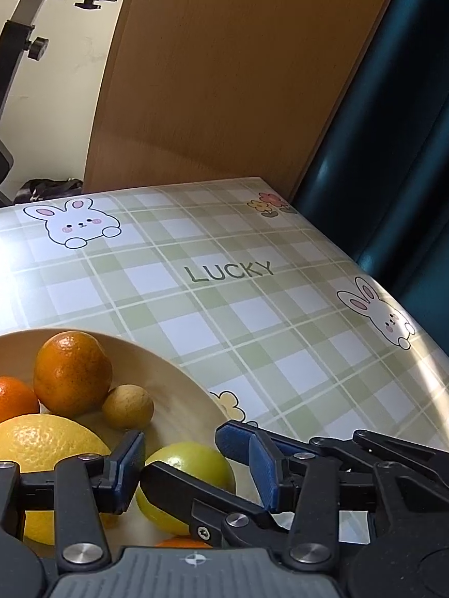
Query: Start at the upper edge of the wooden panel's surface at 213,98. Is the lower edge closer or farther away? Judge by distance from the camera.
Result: farther away
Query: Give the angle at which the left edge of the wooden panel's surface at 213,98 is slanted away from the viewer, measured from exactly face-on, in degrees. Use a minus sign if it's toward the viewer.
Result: -6
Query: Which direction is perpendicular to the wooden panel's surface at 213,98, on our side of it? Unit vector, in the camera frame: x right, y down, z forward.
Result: x=0.10, y=0.71, z=-0.70
